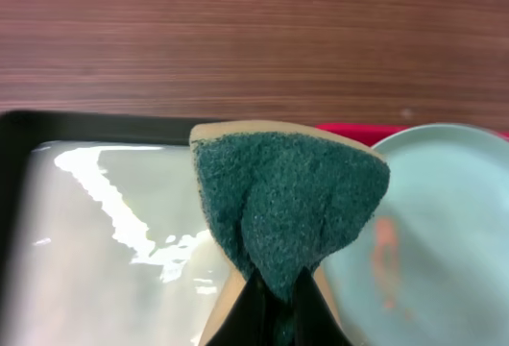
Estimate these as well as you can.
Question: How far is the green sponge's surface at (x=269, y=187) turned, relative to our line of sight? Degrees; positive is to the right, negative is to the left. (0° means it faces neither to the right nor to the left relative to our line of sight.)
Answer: 6

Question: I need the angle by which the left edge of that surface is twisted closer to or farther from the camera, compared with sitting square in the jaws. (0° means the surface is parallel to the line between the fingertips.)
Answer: closer by 8°

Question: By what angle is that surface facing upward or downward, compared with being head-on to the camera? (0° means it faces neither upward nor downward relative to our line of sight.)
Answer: down by 8°

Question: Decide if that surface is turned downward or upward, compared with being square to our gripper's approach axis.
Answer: up

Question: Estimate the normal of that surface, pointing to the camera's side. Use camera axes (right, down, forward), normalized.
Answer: x=0.05, y=0.09, z=-0.99

